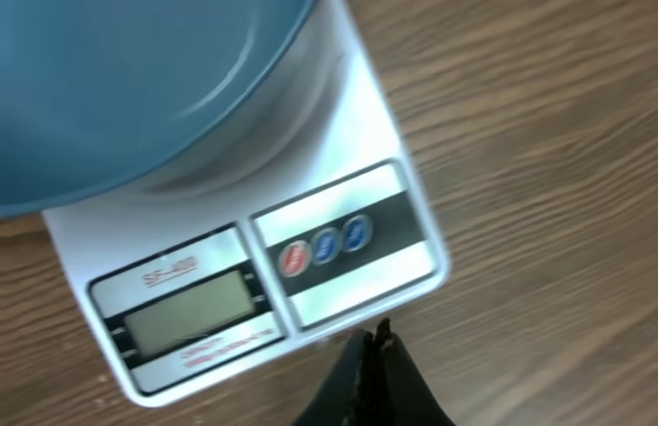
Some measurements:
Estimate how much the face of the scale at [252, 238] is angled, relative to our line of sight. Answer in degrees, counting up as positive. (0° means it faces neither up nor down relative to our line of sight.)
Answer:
-7
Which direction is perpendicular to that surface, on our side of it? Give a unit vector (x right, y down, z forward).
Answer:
x=-0.04, y=0.05, z=-1.00
